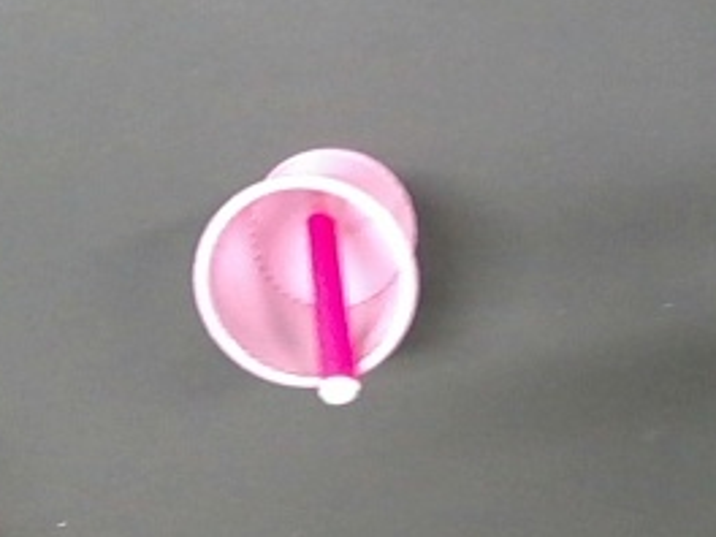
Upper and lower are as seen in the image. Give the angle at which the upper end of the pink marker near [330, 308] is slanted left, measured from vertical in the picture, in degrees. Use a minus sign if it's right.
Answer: 6
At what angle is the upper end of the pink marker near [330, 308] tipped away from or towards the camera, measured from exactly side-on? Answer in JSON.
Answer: {"direction": "away", "degrees": 32}
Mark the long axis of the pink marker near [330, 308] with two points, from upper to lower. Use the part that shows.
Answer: [320, 212] and [340, 403]
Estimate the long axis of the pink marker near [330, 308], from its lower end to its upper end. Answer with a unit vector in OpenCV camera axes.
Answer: [-0.10, -0.82, 0.56]
